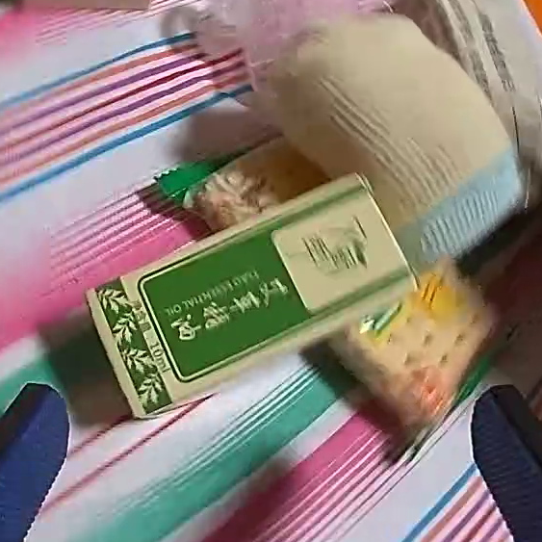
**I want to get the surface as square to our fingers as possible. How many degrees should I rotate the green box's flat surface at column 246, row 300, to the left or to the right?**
Turn it 5 deg left.

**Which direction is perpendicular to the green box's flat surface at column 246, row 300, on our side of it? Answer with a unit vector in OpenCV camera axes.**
[0.10, -0.19, -0.98]

